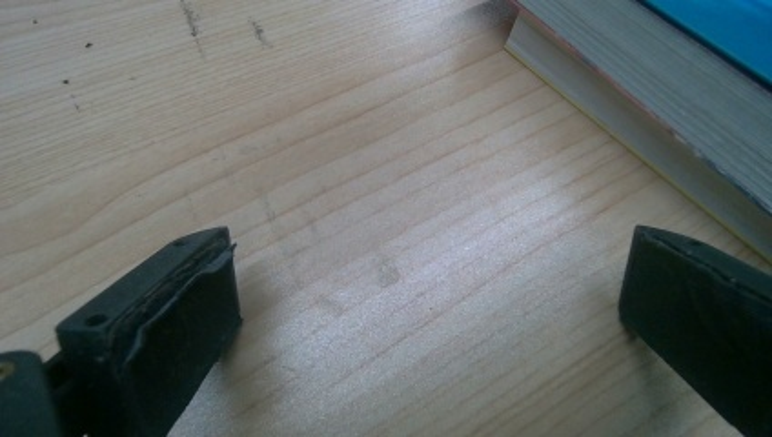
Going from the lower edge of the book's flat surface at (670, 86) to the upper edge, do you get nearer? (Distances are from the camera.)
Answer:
Yes
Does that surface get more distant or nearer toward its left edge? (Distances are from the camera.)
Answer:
More distant
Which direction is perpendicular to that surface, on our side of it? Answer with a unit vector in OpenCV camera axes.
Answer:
x=-0.84, y=0.45, z=-0.30
